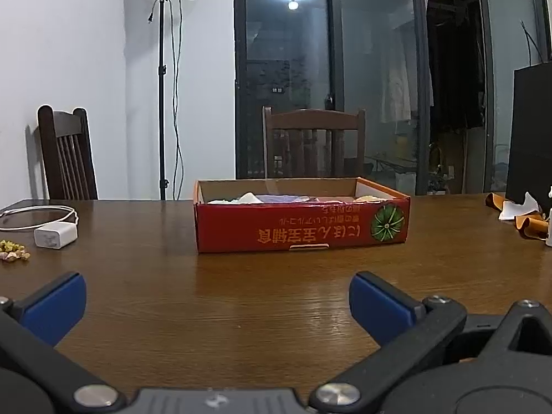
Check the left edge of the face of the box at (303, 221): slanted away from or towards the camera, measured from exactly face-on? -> towards the camera
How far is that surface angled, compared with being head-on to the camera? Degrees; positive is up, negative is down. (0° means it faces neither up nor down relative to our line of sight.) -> -17
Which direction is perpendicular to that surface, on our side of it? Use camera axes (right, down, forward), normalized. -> x=0.17, y=0.24, z=-0.95
